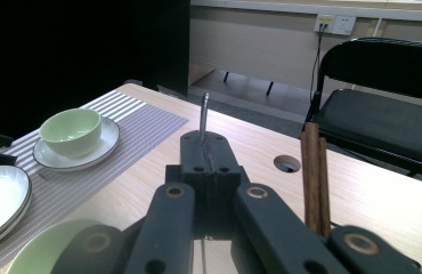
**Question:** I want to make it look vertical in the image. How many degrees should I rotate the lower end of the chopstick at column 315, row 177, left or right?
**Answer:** turn it left by 4°

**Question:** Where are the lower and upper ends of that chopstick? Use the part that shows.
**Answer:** column 319, row 236 and column 311, row 122

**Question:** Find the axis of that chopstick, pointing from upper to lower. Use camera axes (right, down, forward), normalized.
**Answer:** (0.00, 0.99, -0.17)

